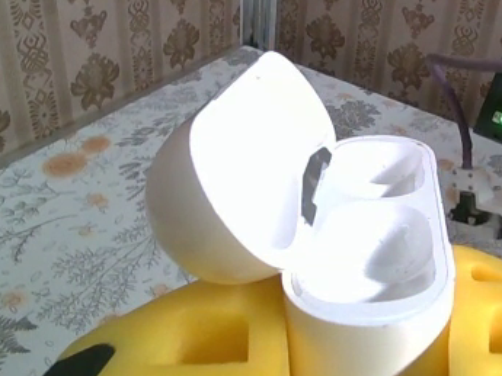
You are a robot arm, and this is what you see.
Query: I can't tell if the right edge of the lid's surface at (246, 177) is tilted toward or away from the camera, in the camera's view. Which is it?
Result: away from the camera
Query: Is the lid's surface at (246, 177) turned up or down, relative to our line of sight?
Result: up
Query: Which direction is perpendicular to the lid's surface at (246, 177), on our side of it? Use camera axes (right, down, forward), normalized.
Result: x=0.79, y=-0.45, z=-0.41
